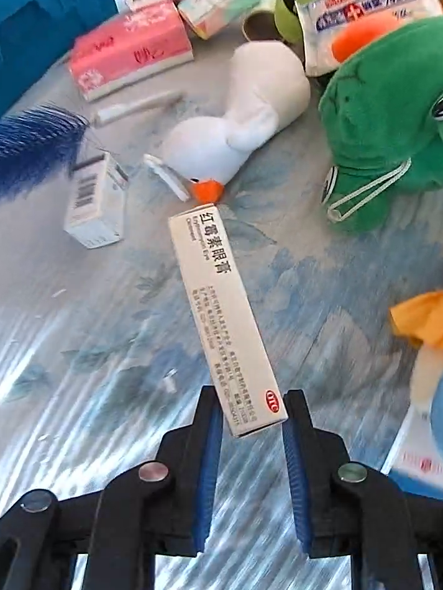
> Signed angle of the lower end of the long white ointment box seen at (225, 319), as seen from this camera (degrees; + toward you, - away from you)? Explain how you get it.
Ends: lower (262, 430); upper (189, 207)
Axis, upper to lower (right, down, forward): [0.29, 0.90, -0.32]
Result: 17
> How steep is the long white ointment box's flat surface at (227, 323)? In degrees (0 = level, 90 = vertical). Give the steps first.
Normal (right, down, forward): [-0.09, -0.31, -0.95]
Up: [-0.25, -0.38, -0.89]
Result: 10°
